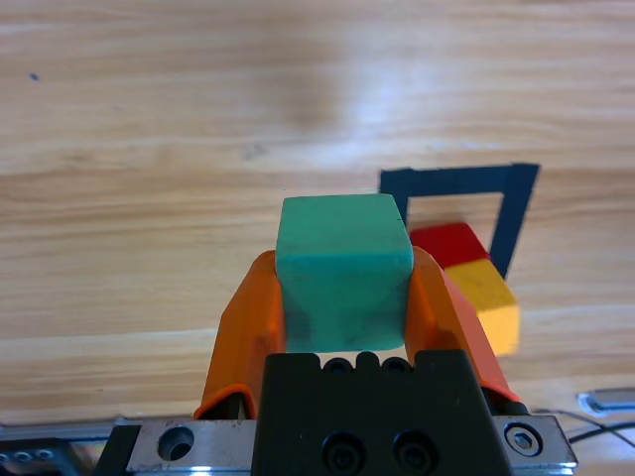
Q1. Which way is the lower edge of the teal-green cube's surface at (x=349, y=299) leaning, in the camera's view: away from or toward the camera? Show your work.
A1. Normal (right, down, forward): x=0.01, y=0.53, z=-0.85
Result: Away from the camera.

